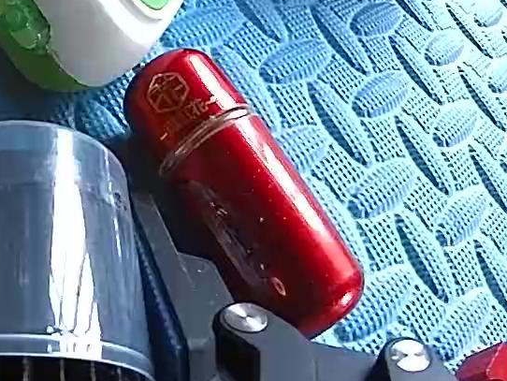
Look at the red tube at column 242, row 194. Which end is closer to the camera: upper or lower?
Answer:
Lower
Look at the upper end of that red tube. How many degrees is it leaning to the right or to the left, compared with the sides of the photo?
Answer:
Left by 34 degrees
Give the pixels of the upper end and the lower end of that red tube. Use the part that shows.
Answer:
column 150, row 63 and column 328, row 328
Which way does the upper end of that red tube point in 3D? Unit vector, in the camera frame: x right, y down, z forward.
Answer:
x=-0.57, y=-0.81, z=0.14
